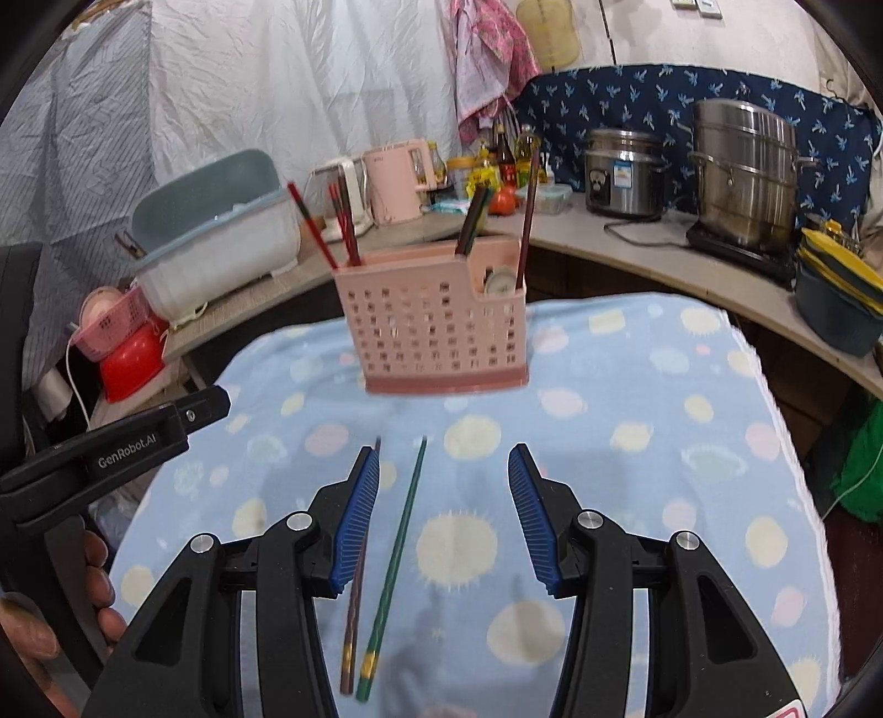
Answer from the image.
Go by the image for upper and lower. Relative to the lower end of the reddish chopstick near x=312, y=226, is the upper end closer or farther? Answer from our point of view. closer
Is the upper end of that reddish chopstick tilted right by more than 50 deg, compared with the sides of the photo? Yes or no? no
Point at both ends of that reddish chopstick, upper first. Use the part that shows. x=289, y=182 and x=336, y=269
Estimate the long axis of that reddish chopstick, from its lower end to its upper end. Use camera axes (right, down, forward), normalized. [-0.31, -0.70, -0.64]
